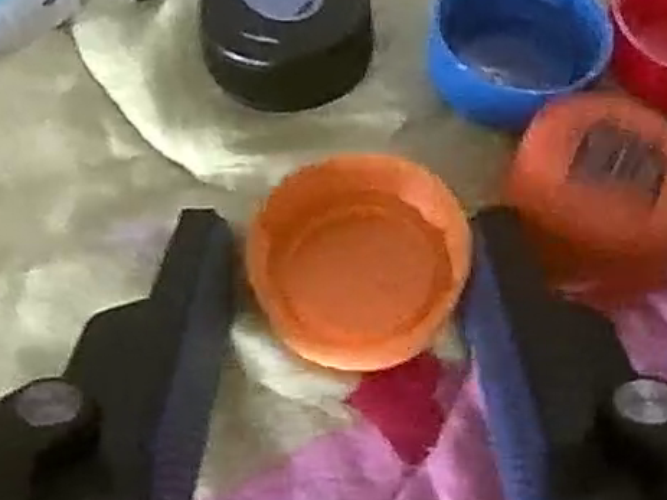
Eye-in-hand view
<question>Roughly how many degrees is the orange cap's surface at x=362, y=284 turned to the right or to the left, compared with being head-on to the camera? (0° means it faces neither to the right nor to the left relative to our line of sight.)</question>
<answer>to the right by 2 degrees</answer>
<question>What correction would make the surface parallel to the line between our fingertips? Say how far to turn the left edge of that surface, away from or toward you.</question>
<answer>0 degrees</answer>
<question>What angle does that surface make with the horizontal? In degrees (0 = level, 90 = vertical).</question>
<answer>2 degrees</answer>
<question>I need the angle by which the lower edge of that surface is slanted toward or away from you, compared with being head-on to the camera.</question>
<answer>toward me by 25 degrees</answer>
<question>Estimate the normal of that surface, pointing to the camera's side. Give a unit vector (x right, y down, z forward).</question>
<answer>x=0.01, y=-0.46, z=-0.89</answer>
